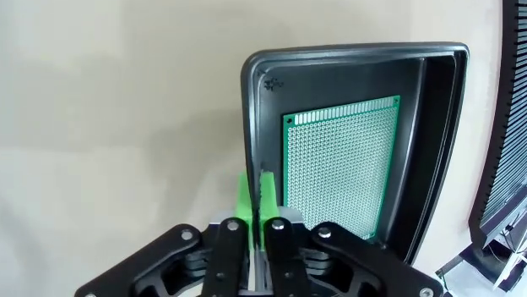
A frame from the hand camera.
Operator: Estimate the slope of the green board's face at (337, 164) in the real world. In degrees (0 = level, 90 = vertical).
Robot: 3 degrees
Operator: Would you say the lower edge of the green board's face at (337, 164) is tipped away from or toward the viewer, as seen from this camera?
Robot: Away from the viewer
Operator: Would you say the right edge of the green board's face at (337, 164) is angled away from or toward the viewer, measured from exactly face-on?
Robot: Away from the viewer
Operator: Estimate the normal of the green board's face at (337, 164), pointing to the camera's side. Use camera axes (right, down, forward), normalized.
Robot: x=0.32, y=0.45, z=-0.83
